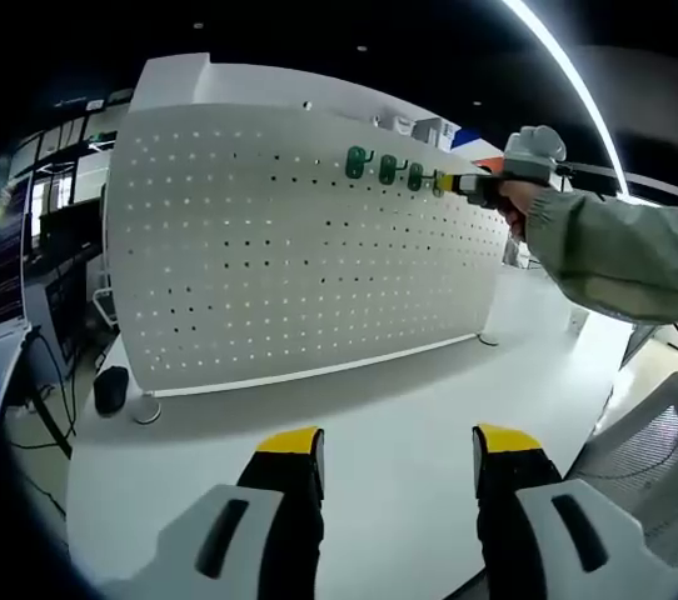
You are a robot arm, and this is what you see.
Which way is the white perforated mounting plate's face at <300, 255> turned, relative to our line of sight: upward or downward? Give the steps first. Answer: Normal (right, down, forward): x=0.40, y=0.35, z=-0.85
Result: Down
